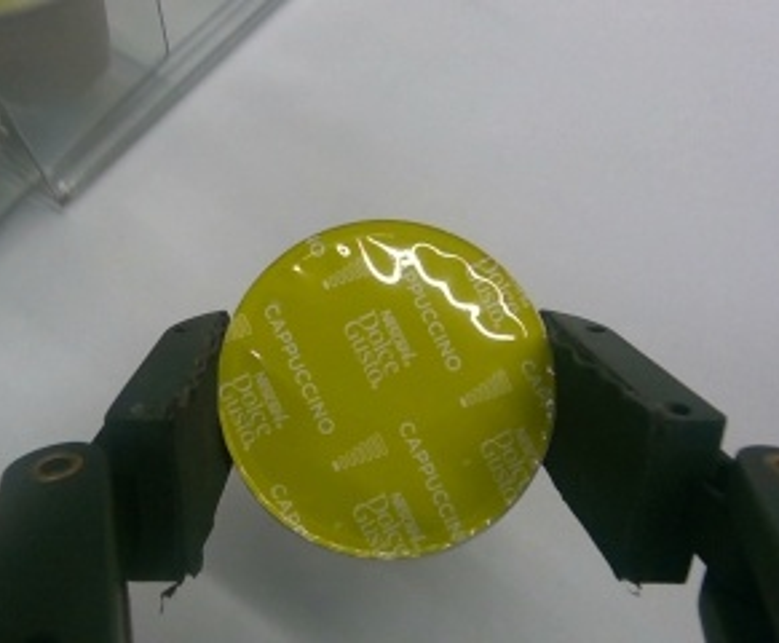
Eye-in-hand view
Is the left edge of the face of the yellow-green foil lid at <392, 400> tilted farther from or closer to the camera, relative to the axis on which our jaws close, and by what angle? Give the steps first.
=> Normal (right, down, forward): [0.08, -0.12, -0.99]
Line between the fingertips: [0.99, 0.01, 0.11]
Result: Farther from the camera by 2°.
